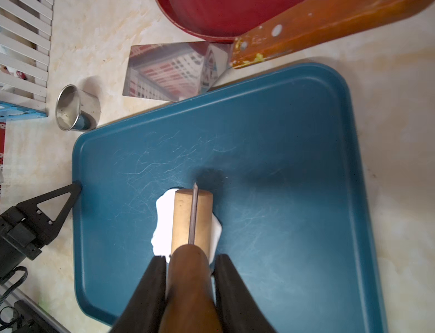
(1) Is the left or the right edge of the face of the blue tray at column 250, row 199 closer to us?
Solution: the right edge
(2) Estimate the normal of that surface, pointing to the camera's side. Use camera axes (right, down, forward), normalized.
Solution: x=-0.32, y=-0.01, z=-0.95
